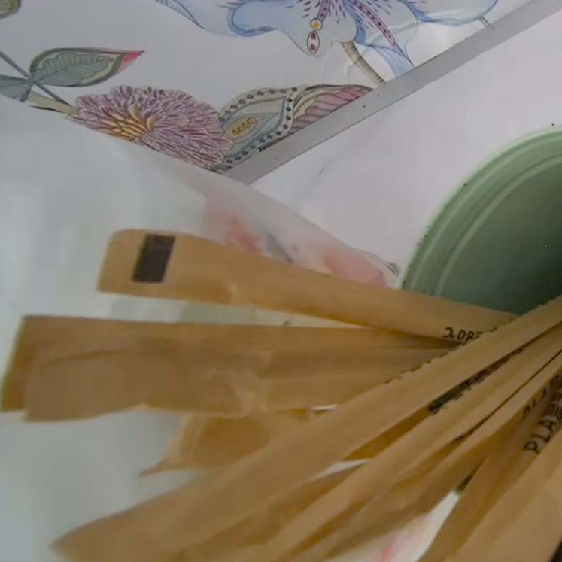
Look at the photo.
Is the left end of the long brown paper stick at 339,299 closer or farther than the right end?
closer

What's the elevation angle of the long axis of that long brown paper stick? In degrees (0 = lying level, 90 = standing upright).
60 degrees

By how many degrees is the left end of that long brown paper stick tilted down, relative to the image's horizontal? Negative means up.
-11

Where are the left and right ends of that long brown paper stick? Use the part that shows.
105,251 and 508,332

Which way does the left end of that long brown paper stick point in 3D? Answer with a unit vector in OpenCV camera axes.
x=-0.95, y=-0.24, z=-0.20

